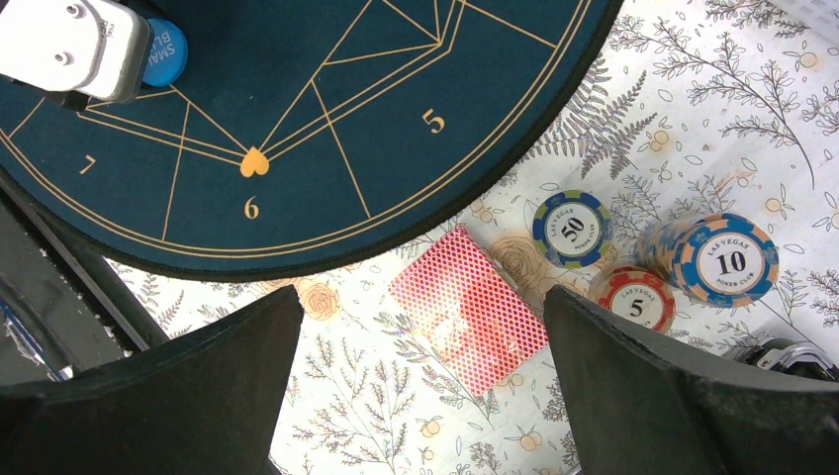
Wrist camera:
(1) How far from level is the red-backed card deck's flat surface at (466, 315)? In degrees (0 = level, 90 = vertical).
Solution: 3°.
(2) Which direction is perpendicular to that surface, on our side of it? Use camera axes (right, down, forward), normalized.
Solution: x=-0.22, y=0.01, z=-0.98
